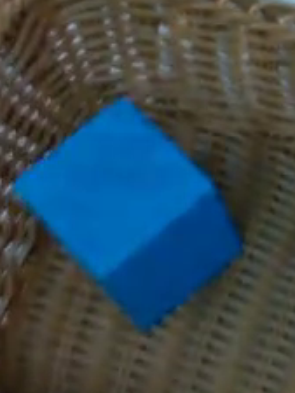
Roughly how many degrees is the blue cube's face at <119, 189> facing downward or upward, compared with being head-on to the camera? up by 27°
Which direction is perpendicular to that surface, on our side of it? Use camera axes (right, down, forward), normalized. x=-0.20, y=-0.43, z=-0.88
